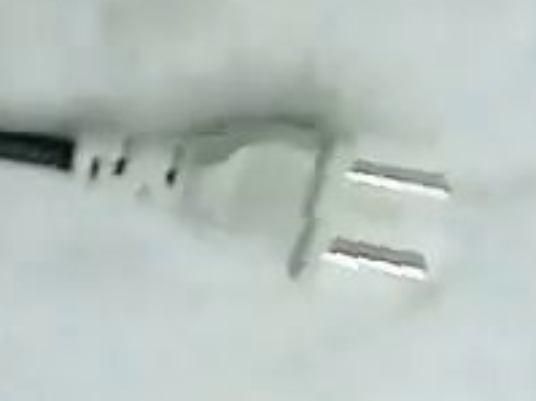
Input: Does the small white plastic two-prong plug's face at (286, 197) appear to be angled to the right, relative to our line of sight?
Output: yep
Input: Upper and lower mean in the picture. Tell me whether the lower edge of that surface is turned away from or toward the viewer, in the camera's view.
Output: away
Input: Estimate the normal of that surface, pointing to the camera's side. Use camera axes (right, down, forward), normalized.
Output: [0.12, 0.36, -0.92]
